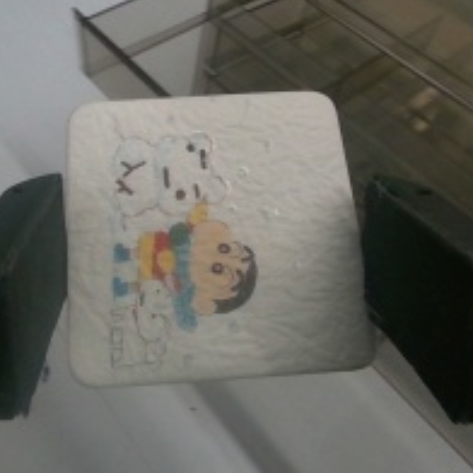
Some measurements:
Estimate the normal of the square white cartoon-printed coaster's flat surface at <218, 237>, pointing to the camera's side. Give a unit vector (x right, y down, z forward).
x=0.12, y=-0.22, z=-0.97

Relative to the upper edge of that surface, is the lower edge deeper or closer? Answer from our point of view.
closer

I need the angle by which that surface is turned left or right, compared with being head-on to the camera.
5° right

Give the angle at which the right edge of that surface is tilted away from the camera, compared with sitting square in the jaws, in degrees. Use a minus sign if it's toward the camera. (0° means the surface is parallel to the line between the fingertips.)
-1

